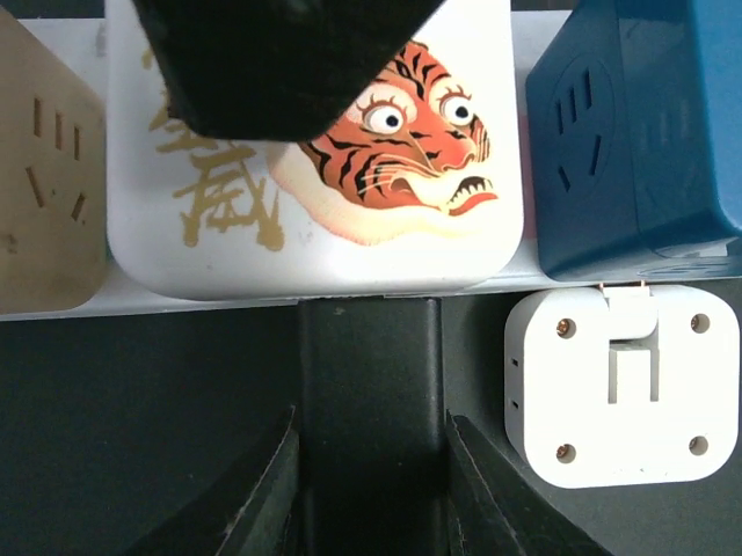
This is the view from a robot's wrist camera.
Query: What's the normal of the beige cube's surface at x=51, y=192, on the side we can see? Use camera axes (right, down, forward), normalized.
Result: (0.99, -0.09, 0.08)
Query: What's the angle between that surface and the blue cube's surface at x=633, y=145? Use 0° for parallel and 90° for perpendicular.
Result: 1°
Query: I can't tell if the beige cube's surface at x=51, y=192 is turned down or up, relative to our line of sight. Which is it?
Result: Up
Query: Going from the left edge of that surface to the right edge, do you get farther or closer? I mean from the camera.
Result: Farther
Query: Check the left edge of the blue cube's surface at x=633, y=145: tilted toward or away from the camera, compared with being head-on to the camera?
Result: Away
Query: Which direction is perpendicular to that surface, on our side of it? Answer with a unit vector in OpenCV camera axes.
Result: (-0.99, 0.09, -0.09)
